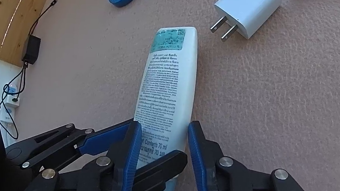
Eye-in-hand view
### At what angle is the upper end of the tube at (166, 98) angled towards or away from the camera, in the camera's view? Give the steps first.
Ends: upper (176, 24); lower (156, 171)
Axis, lower to upper (right, down, forward): x=0.13, y=-0.99, z=0.11
Result: away by 6°

